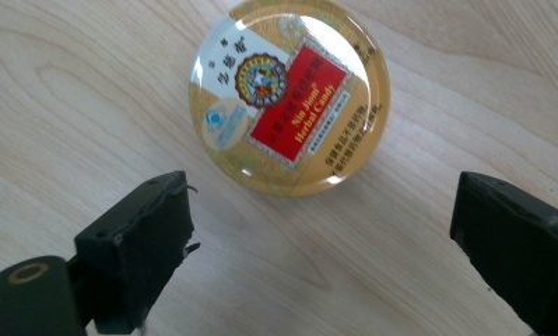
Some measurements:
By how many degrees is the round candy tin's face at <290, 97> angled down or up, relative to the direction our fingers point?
Up by 9 degrees.
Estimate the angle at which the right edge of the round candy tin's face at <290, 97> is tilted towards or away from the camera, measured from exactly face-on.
Away by 2 degrees.
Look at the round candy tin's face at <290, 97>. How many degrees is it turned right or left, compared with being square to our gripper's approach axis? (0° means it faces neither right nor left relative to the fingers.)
Right by 3 degrees.
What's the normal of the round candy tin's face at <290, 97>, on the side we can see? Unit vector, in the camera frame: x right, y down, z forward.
x=0.00, y=0.14, z=-0.99
